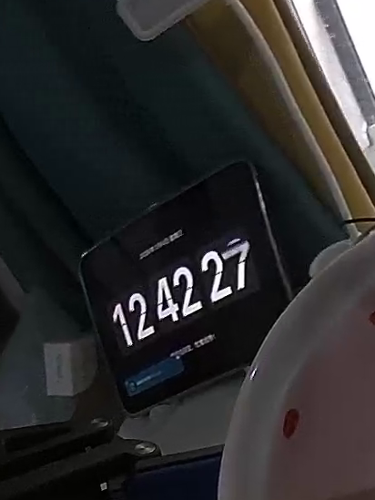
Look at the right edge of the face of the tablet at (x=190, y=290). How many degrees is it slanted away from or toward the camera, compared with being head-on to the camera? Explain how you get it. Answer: Normal (right, down, forward): (-0.57, 0.04, -0.82)
Result: Toward the camera by 35 degrees.
